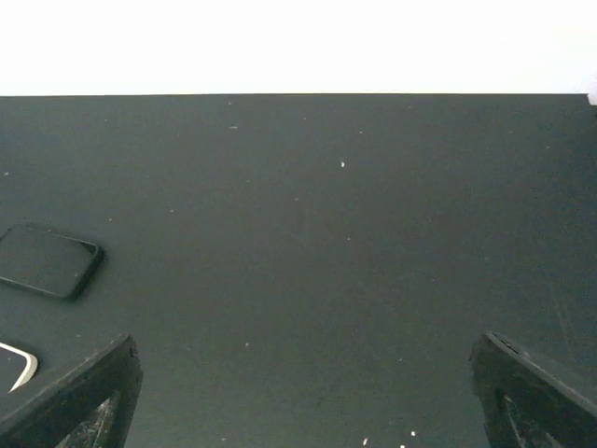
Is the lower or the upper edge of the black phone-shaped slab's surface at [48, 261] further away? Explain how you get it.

Normal (right, down, forward): [-0.14, -0.54, -0.83]
Result: upper

